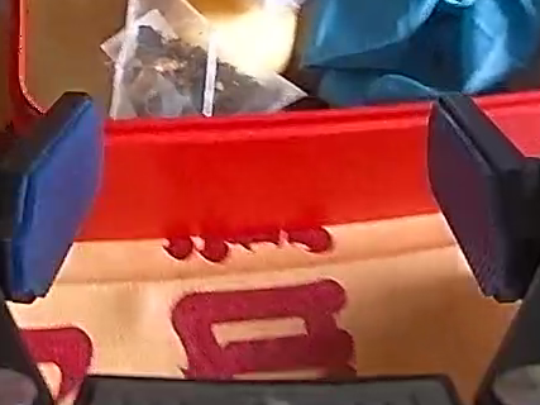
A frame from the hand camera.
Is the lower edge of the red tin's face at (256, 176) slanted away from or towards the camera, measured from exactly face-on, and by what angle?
59° away from the camera.
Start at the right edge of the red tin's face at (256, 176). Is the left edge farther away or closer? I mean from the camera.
Closer.
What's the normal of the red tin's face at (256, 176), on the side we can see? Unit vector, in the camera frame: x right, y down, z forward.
[0.17, 0.86, -0.48]
